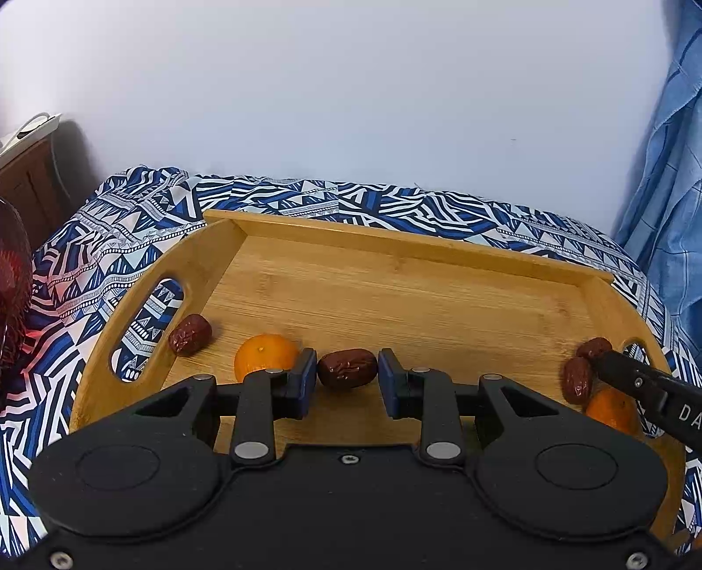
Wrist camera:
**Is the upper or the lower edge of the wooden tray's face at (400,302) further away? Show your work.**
Normal (right, down, forward): (0.06, -0.70, -0.71)
Result: Upper.

